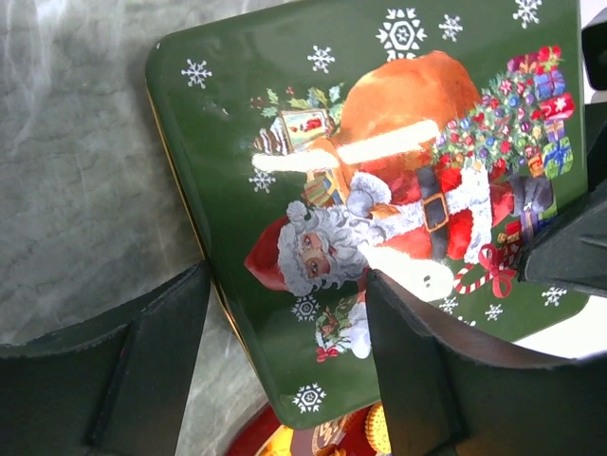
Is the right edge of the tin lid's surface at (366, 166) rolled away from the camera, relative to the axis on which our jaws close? yep
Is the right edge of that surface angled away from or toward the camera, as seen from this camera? away
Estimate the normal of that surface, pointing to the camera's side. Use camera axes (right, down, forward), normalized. [0.24, 0.21, -0.95]
